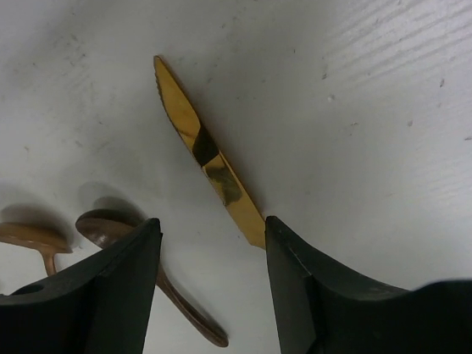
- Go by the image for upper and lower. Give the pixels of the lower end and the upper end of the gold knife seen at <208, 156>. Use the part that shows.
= <265, 247> and <149, 60>
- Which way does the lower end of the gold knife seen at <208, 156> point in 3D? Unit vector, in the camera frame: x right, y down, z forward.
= [0.43, 0.73, 0.54]
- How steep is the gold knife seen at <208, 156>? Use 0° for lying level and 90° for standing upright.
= 2°
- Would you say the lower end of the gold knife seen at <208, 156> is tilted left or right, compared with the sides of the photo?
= right
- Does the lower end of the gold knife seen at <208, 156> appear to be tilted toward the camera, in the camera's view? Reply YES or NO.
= NO
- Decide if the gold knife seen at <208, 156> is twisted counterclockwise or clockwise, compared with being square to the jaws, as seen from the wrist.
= counterclockwise
